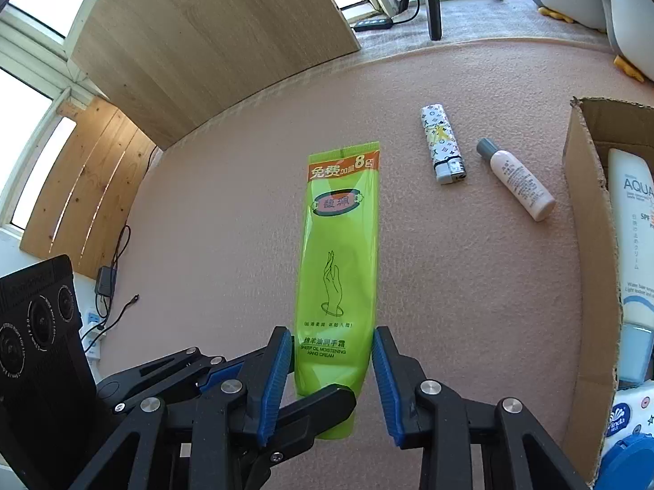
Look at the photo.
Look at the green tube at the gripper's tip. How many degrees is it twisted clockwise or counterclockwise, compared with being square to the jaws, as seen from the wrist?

clockwise by 7 degrees

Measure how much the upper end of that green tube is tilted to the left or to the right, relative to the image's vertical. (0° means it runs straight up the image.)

to the right by 6 degrees

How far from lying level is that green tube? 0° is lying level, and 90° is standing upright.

2 degrees

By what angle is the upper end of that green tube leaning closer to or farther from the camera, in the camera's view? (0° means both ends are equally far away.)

farther from the camera by 18 degrees

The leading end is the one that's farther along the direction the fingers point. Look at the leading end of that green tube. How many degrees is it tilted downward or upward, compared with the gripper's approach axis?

upward by 60 degrees

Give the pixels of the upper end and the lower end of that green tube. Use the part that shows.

(349, 139) and (322, 398)

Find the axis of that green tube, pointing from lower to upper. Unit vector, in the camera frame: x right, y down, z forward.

[0.11, -0.94, 0.33]

